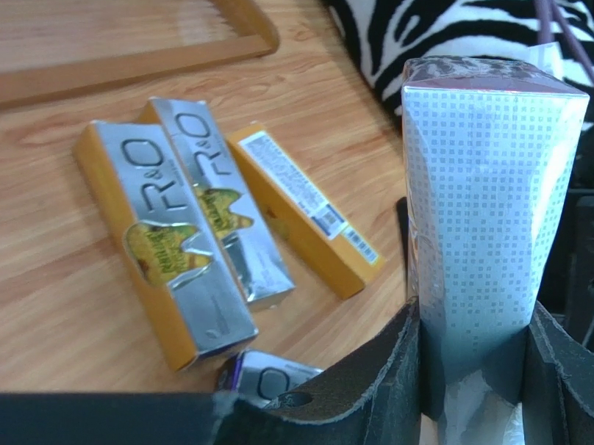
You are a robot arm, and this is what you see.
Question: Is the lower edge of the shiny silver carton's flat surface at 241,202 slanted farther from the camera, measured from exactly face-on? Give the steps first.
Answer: Normal (right, down, forward): (0.52, -0.49, -0.70)
Result: No

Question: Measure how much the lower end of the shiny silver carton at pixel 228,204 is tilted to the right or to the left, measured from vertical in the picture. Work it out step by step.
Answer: Ends: lower 278,303; upper 173,92
Result: 26° to the right

